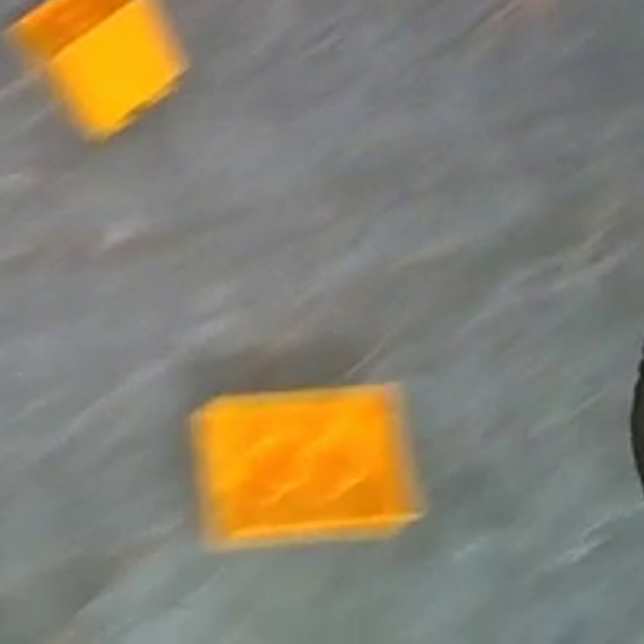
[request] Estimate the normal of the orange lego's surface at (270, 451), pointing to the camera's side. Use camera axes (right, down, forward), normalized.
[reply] [0.29, -0.17, -0.94]
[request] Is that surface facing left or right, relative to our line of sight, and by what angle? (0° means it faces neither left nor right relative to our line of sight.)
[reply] Right by 15 degrees
